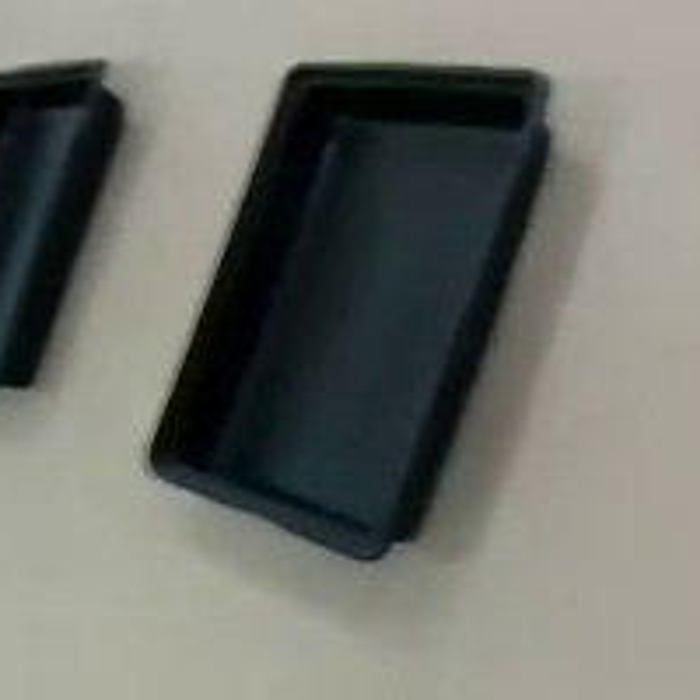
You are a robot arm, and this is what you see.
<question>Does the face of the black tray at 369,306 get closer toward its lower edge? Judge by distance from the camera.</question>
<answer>yep</answer>
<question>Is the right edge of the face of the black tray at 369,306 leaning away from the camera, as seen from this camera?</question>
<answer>nope</answer>
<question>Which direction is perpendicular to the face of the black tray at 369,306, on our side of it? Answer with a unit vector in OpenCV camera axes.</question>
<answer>(-0.59, -0.34, -0.73)</answer>
